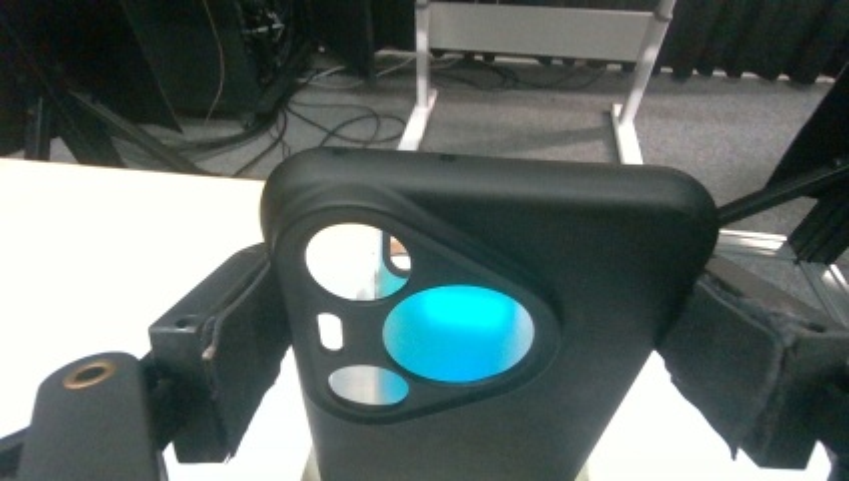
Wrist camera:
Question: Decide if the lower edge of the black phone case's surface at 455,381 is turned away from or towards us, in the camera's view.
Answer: away

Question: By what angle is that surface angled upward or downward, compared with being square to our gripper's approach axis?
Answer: 13 degrees down

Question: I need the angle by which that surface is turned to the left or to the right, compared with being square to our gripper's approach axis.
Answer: 2 degrees left

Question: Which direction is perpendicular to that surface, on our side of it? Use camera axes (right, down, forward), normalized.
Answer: (-0.04, 0.51, -0.86)

